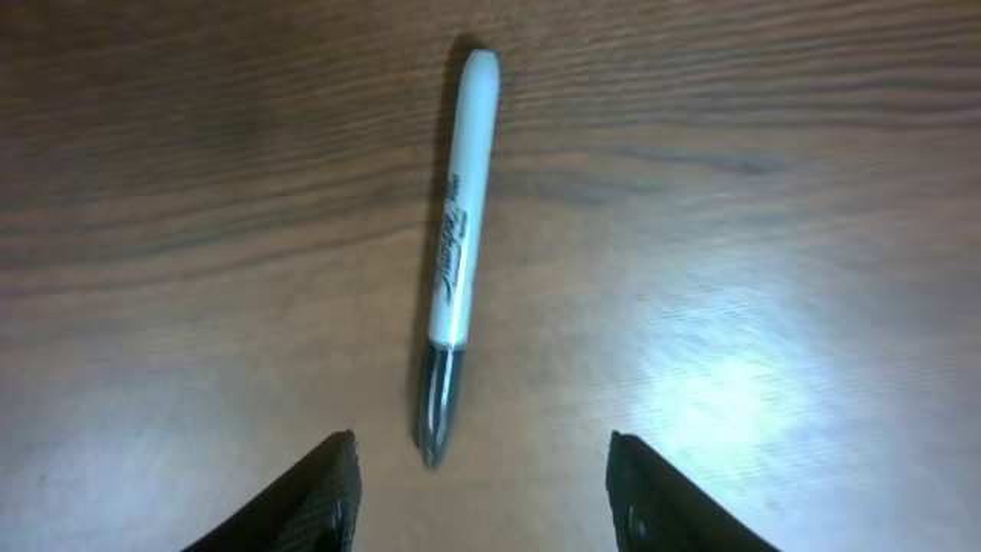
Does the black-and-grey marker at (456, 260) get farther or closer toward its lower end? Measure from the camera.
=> farther
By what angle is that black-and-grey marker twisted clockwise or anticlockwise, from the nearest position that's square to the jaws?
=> clockwise by 8°
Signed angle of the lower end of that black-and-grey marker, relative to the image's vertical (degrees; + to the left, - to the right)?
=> 8
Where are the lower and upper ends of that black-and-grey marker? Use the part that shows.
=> (429, 466) and (485, 50)
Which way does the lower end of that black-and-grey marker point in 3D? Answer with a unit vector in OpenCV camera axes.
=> (-0.15, 0.94, 0.31)
